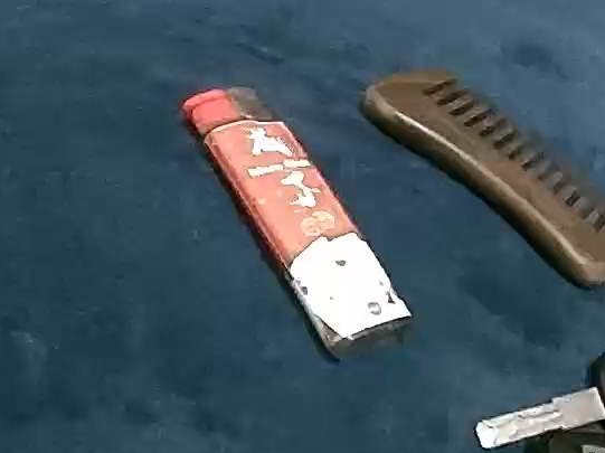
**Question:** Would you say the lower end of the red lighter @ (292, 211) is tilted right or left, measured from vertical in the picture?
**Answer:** right

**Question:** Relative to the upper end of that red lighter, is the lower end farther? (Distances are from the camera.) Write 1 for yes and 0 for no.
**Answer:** 0

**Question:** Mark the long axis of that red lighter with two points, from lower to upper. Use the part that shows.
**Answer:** (371, 340) and (206, 86)

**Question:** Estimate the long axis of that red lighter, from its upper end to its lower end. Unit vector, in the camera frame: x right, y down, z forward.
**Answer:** (0.47, 0.76, -0.45)

